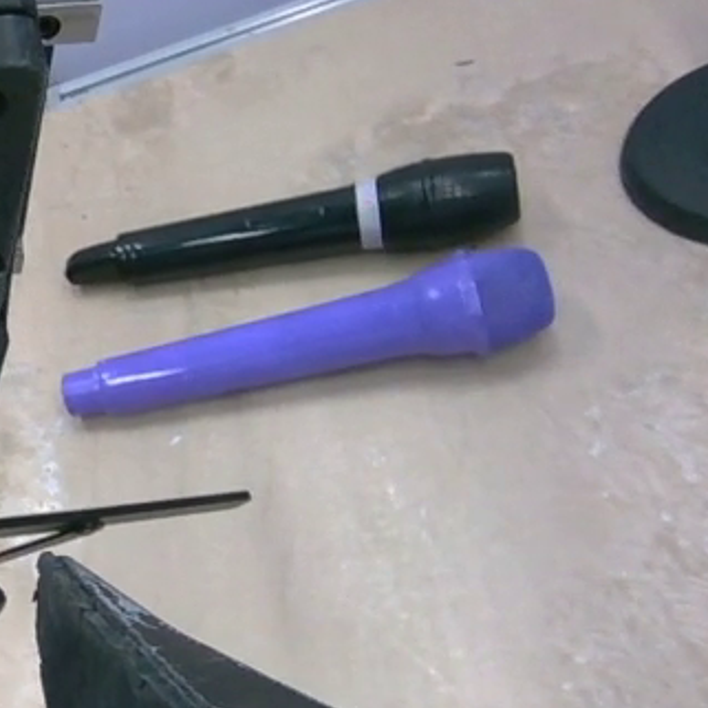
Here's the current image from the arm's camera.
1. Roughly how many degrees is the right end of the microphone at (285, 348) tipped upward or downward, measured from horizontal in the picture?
Up by 13°
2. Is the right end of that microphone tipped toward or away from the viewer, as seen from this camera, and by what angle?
Toward by 8°
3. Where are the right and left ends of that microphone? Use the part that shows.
(552, 289) and (63, 397)
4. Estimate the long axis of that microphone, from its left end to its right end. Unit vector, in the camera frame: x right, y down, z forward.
(0.97, -0.22, -0.07)
